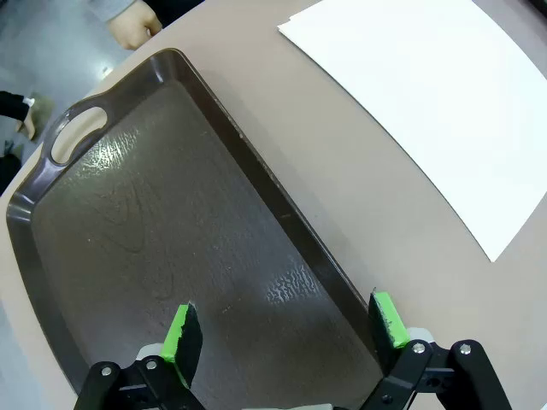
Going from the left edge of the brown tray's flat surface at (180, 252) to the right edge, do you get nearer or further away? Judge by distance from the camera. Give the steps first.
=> Normal (right, down, forward): x=-0.15, y=-0.15, z=-0.98
Result: Nearer
